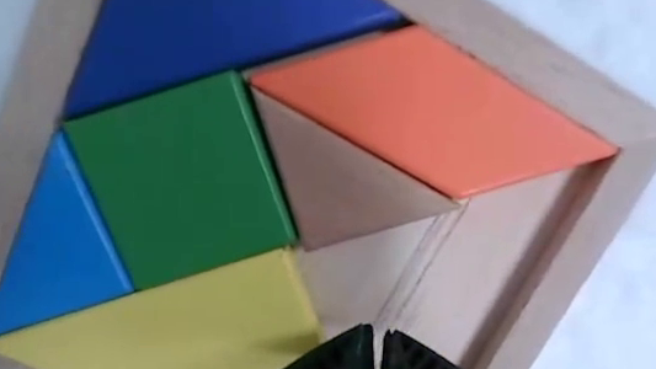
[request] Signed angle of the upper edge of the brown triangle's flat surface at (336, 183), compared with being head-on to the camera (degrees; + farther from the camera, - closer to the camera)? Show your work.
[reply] Normal (right, down, forward): [-0.06, 0.13, -0.99]
Result: -8
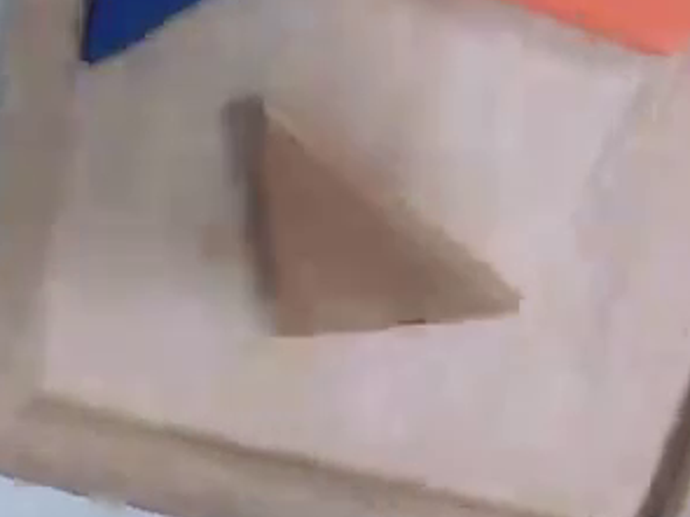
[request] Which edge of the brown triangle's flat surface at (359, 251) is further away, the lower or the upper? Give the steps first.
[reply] Normal (right, down, forward): [-0.10, 0.23, -0.97]
Result: the lower edge
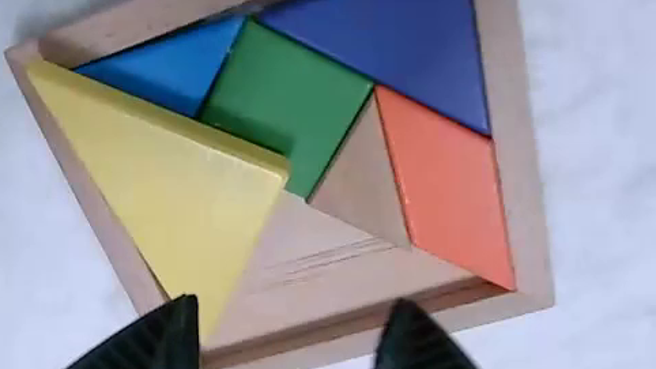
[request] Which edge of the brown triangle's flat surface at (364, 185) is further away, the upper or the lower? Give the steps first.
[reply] Normal (right, down, forward): [0.05, 0.37, -0.93]
Result: the lower edge
